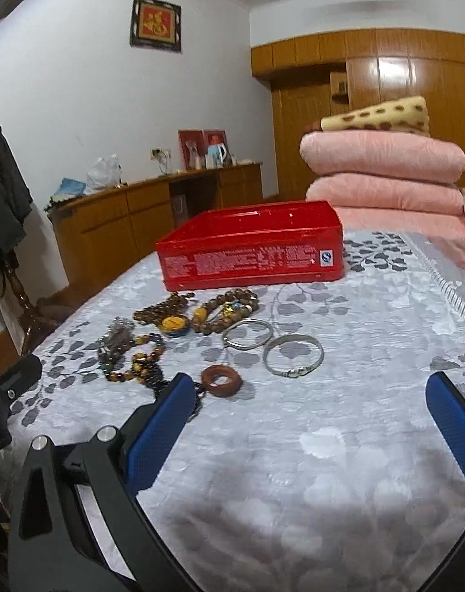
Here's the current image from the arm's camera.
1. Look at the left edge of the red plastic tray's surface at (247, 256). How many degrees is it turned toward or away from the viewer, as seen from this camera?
away by 11°
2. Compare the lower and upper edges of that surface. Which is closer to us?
upper
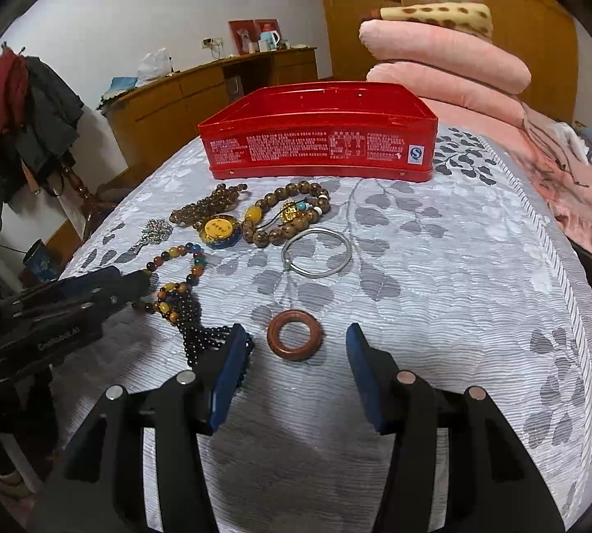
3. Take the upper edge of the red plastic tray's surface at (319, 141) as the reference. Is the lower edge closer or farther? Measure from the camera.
farther
